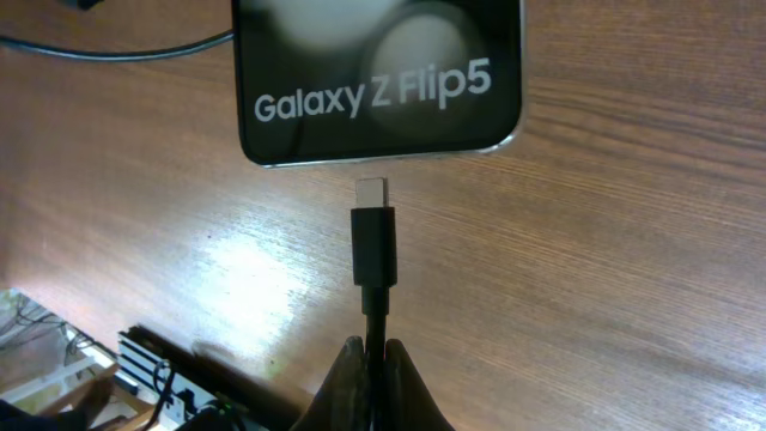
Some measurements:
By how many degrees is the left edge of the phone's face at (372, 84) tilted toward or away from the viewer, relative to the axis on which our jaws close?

away by 23°

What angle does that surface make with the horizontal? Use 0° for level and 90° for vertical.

5°

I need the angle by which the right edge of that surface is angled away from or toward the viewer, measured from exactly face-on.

toward by 25°

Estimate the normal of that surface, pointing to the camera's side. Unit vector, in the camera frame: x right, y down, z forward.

[-0.39, 0.08, -0.92]

